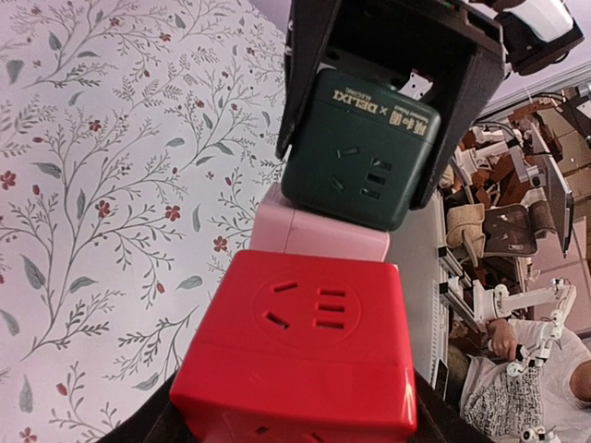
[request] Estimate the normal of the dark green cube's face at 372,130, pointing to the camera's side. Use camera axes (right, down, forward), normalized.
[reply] [-0.05, 0.36, -0.93]
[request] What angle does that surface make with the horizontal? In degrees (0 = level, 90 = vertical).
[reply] 61 deg
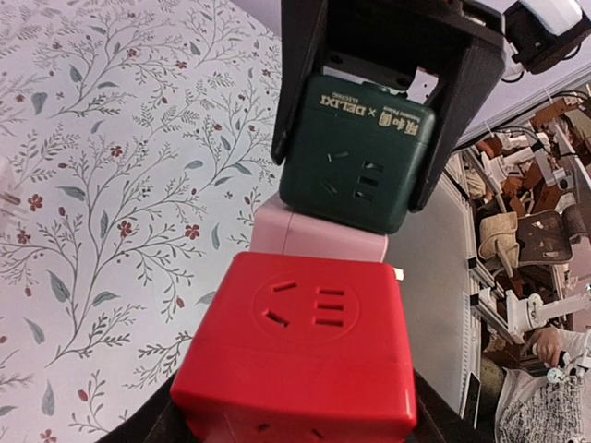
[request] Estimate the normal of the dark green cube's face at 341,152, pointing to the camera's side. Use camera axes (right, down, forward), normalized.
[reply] [-0.18, 0.35, -0.92]
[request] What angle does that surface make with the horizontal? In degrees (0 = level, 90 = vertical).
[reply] 64 deg
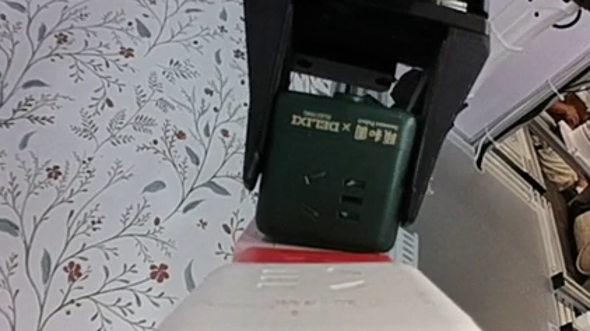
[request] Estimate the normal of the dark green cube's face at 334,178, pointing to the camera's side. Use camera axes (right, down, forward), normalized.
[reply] [-0.08, 0.12, -0.99]
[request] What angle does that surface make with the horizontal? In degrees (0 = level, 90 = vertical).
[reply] 59 deg
